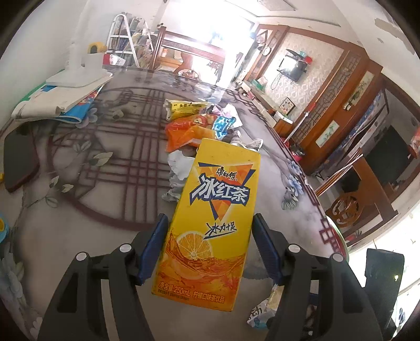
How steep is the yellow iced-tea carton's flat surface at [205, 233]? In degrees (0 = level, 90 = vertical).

22 degrees

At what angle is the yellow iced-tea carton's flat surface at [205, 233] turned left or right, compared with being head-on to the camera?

right by 4 degrees

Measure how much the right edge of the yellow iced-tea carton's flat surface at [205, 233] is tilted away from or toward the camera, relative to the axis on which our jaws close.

away from the camera by 5 degrees

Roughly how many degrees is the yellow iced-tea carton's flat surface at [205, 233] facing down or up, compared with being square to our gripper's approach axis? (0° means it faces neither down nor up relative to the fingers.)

up by 43 degrees

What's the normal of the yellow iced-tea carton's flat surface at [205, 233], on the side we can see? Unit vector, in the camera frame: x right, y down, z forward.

[0.10, -0.50, -0.86]

